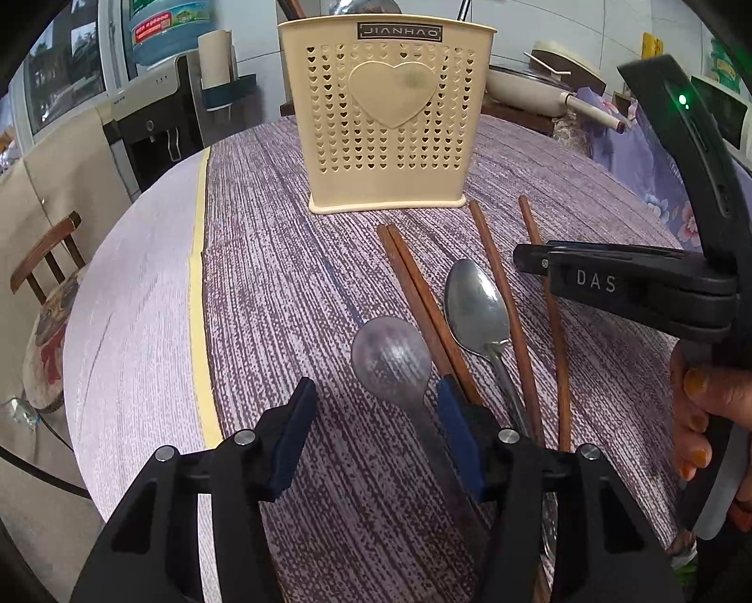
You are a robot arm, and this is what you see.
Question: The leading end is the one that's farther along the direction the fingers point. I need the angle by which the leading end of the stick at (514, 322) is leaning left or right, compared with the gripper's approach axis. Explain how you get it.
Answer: Ends: upper (472, 200); lower (539, 448)
Axis, lower to upper (right, down, forward): (0.04, -0.77, 0.63)
Fingers: (-0.01, -0.24, 0.97)
Result: right by 3 deg

